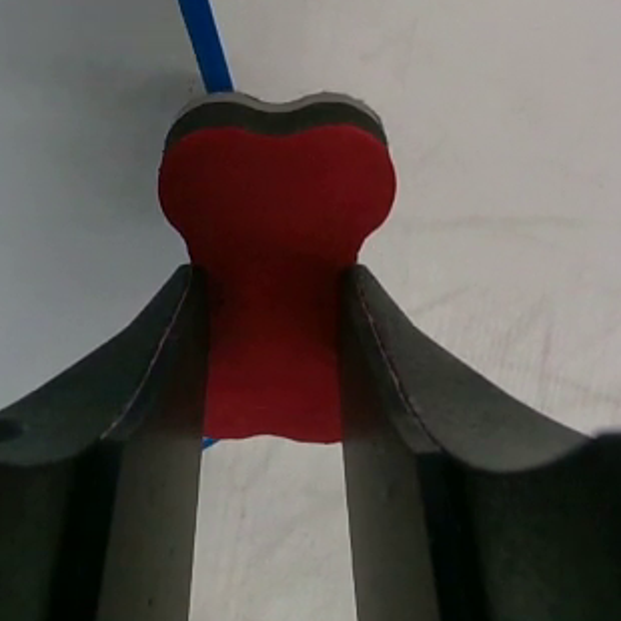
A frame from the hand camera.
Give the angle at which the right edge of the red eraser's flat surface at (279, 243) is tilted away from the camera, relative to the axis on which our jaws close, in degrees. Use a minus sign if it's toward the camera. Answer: 3
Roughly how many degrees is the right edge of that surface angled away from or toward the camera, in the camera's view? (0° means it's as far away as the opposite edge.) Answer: Away by 3°.
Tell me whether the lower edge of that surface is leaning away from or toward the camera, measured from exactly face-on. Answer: Away.
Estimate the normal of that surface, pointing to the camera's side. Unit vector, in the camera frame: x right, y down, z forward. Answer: [0.08, 0.53, -0.84]
